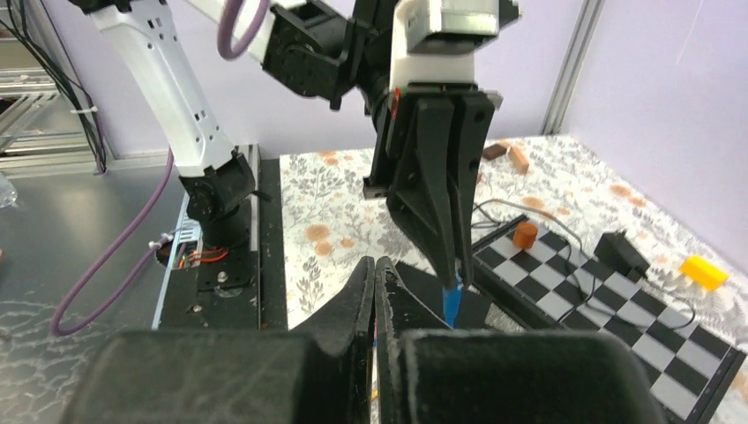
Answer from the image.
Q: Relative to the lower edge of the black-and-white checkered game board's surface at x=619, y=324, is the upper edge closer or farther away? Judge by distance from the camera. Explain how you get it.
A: Normal (right, down, forward): (0.03, -0.77, -0.63)
Result: Farther away.
